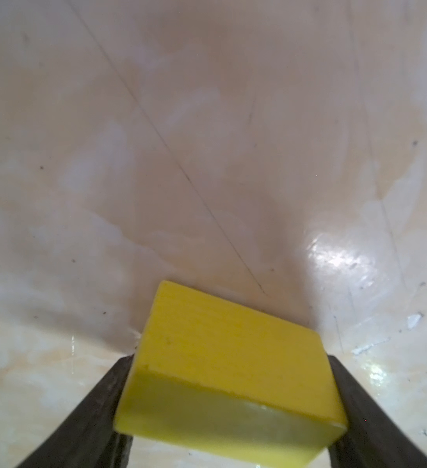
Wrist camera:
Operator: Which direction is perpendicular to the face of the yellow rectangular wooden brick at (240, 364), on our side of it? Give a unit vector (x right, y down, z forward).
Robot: (0.35, -0.73, -0.59)
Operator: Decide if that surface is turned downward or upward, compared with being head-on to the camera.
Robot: upward
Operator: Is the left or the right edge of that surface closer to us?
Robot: the left edge
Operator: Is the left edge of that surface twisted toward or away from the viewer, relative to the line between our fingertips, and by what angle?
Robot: toward the viewer by 22°
